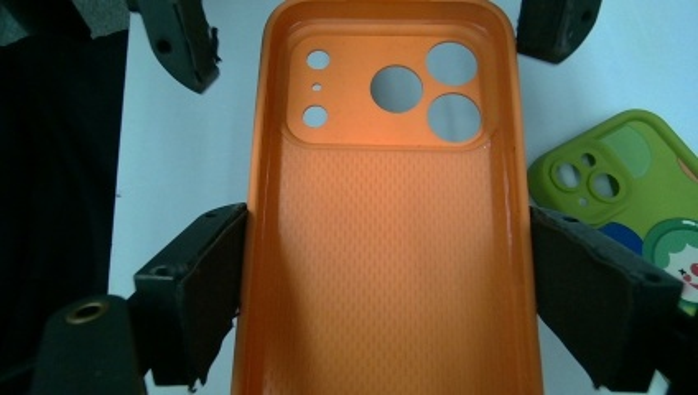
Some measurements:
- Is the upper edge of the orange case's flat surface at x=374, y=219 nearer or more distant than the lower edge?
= More distant
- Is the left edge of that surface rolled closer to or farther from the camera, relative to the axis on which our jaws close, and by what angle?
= 1 degree farther from the camera
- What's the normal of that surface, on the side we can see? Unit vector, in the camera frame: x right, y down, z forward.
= [-0.01, -0.23, -0.97]
